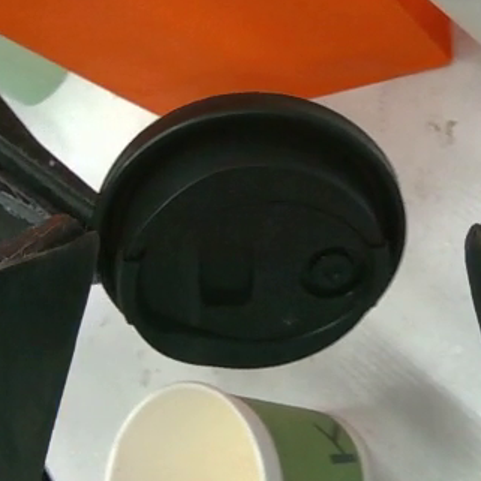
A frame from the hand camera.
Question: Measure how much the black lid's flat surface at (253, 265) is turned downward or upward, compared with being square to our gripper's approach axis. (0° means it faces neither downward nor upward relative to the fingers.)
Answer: 21° upward

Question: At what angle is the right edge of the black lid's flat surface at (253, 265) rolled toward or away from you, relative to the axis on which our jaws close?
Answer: 3° away from me

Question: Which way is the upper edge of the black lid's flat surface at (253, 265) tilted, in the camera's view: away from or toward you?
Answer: toward me

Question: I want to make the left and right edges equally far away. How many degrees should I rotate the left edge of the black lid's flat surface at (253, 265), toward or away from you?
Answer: turn it 1° away from me

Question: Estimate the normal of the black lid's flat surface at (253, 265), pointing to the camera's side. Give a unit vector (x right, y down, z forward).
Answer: x=0.00, y=0.60, z=-0.80

